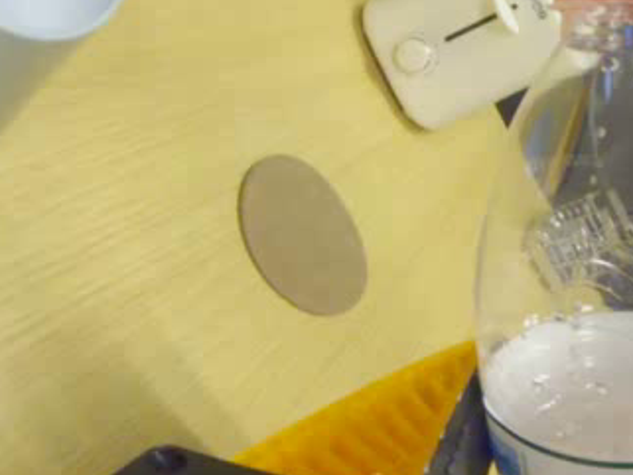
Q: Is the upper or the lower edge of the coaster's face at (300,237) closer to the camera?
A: the lower edge
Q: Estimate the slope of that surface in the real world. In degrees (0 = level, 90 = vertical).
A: 0°
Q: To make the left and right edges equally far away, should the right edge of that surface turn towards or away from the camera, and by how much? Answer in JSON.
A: {"turn": "towards", "degrees": 49}
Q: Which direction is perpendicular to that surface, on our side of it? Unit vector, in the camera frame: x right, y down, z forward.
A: (0.73, -0.34, -0.59)
